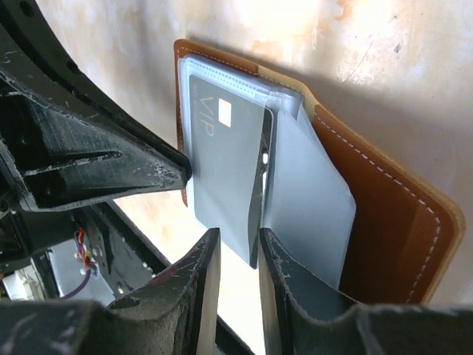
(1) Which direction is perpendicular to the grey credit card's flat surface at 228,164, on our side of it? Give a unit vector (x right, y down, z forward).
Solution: x=-0.77, y=0.31, z=-0.55
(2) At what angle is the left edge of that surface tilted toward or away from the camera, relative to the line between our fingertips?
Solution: 49° away from the camera
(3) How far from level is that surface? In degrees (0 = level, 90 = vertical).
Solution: 3°
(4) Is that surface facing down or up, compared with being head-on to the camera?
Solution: down
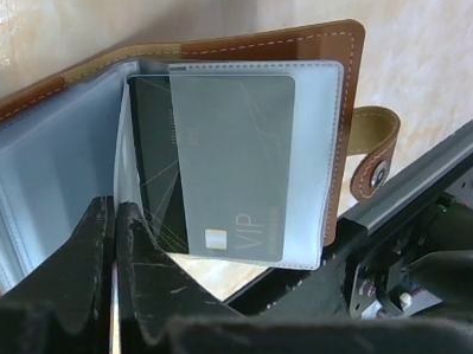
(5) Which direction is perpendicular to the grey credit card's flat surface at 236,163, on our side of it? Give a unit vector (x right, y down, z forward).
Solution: x=-0.07, y=0.59, z=-0.80
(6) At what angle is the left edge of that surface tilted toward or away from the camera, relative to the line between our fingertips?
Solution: 15° away from the camera
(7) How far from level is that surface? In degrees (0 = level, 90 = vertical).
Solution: 51°
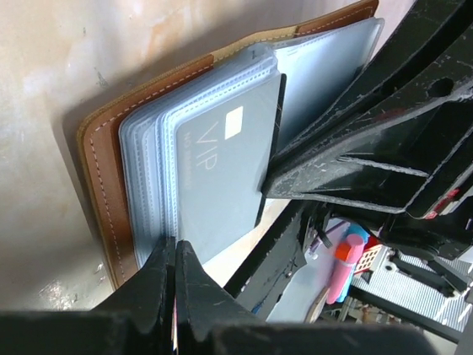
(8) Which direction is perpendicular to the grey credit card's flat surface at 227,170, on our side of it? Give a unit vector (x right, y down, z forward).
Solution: x=0.75, y=0.45, z=-0.48
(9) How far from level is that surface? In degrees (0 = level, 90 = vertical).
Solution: 12°
